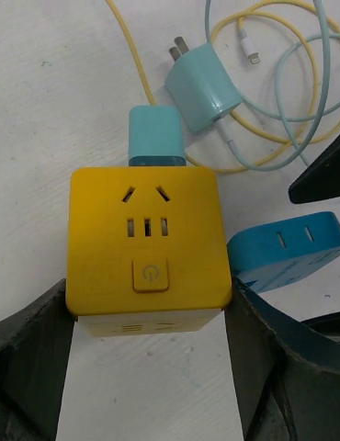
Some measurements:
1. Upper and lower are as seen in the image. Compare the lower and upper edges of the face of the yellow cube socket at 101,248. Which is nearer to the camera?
the lower edge
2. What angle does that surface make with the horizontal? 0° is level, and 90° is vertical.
22°
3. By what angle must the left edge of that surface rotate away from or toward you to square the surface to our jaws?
turn it away from me by 6°
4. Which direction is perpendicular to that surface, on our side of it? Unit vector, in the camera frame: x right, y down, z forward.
(0.10, -0.40, -0.91)
